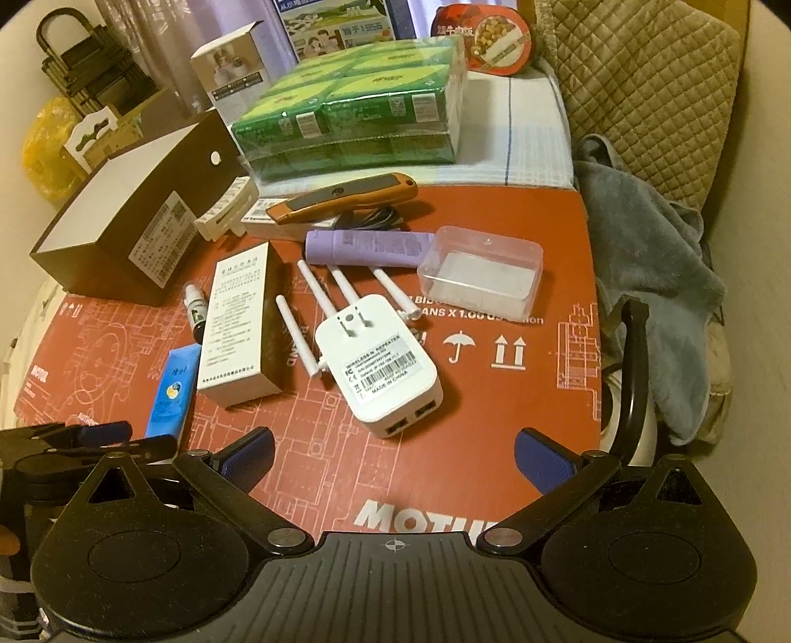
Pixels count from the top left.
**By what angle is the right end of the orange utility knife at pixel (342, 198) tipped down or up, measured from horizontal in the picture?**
13 degrees up

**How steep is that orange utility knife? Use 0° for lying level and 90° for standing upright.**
4 degrees

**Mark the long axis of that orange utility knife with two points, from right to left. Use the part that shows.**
(416, 184) and (268, 217)

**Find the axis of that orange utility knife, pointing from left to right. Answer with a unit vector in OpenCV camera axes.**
(0.98, -0.19, -0.04)

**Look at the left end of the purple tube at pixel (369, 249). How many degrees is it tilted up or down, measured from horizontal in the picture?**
2 degrees up

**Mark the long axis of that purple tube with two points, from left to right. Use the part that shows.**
(305, 248) and (433, 252)

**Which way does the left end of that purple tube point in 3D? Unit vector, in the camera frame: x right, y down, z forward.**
(-0.98, -0.01, -0.20)

